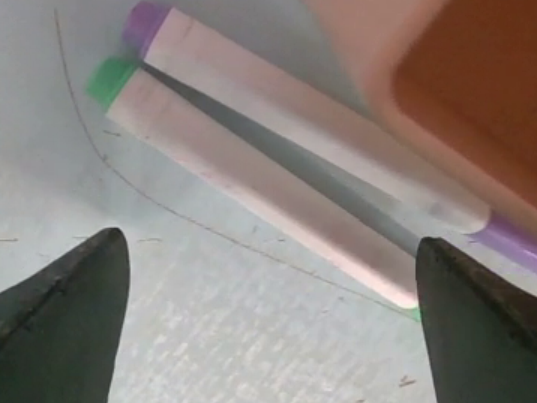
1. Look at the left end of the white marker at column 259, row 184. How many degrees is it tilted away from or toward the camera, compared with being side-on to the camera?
Toward by 16 deg
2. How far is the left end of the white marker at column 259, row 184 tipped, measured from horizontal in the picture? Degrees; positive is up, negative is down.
34
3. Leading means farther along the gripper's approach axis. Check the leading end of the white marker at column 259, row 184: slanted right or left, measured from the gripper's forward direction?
Left
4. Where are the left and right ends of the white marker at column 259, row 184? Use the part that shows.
column 94, row 73 and column 423, row 295
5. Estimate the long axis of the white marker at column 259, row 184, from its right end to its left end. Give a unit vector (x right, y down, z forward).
[-0.80, -0.53, -0.28]
